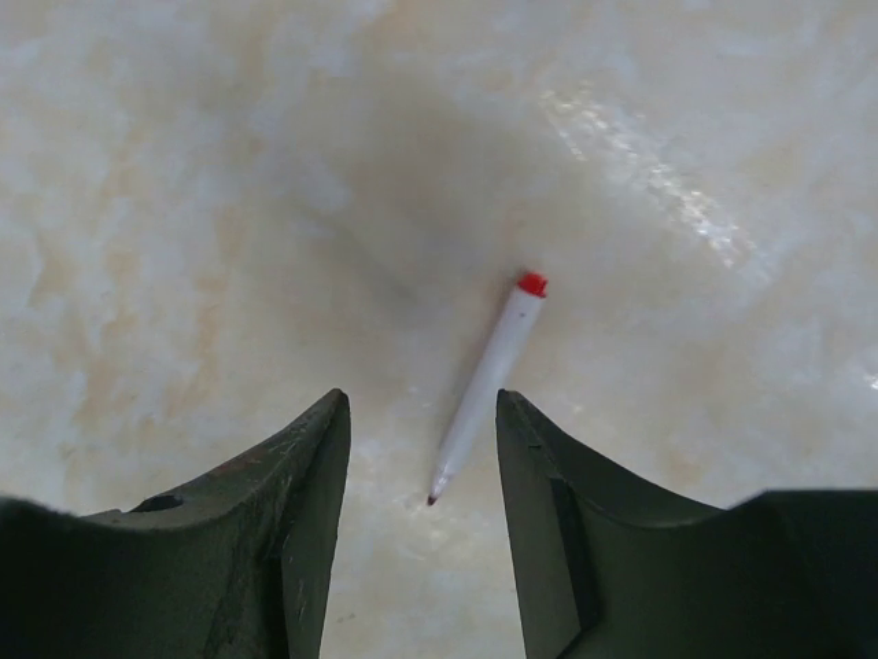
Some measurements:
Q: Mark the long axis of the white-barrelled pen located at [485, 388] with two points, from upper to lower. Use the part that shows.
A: [538, 274] and [430, 505]
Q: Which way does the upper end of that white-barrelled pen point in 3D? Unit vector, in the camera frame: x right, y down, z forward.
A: x=0.37, y=-0.88, z=-0.30
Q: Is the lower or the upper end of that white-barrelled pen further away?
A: the lower end
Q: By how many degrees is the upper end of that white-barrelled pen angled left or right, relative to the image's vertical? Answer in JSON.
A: {"direction": "right", "degrees": 25}
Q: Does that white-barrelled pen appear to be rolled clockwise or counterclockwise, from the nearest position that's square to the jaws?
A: clockwise
